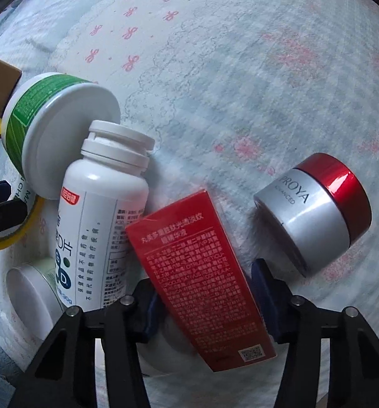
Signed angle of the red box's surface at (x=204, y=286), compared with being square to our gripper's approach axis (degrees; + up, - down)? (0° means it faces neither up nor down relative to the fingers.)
6
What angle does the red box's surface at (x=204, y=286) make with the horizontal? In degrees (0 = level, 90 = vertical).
3°
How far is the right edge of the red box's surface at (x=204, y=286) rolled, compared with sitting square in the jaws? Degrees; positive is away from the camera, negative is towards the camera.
-4
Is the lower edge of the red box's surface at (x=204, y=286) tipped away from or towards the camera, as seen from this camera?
Away from the camera
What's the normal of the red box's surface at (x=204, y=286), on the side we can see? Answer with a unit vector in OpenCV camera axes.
(-0.17, 0.09, -0.98)
